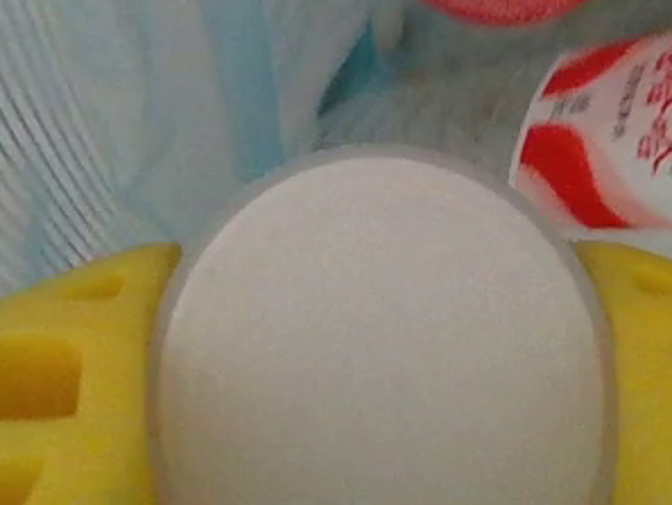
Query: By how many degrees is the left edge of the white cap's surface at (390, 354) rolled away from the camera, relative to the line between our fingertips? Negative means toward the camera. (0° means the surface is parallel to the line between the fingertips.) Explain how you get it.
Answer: Normal (right, down, forward): [-0.04, -0.08, -1.00]
Line between the fingertips: [1.00, 0.00, -0.05]
Result: 0
